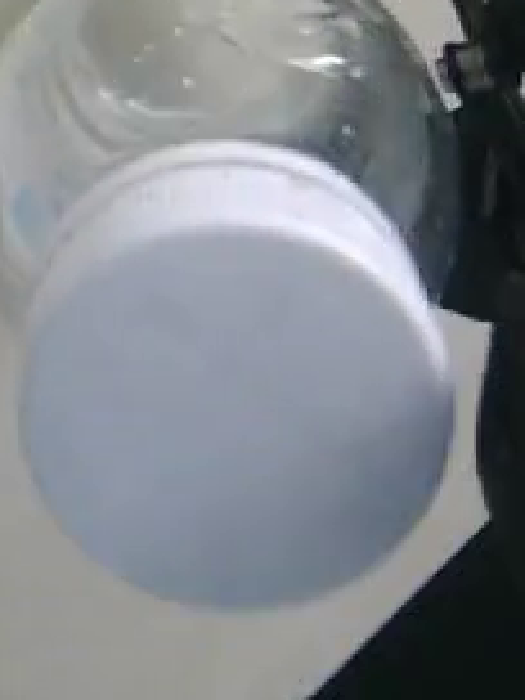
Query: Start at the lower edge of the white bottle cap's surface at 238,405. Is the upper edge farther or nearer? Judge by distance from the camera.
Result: Nearer
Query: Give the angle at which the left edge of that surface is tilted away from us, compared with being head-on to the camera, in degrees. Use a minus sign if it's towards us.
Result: -3
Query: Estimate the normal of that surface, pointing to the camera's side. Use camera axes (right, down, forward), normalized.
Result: x=0.06, y=0.43, z=-0.90
